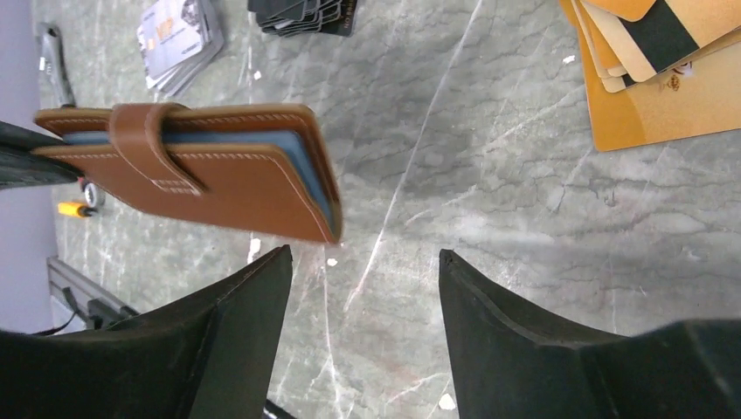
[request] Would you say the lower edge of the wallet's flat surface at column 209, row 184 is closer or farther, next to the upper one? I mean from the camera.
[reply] farther
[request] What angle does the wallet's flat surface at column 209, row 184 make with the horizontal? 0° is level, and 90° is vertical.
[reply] 52°
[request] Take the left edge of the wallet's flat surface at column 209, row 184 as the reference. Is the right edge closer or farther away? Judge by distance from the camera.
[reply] closer
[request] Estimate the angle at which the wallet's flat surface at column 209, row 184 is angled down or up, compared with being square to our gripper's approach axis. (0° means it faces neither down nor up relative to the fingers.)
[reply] down by 9°
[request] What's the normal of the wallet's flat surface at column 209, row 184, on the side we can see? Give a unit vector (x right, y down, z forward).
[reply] (-0.20, 0.84, -0.50)
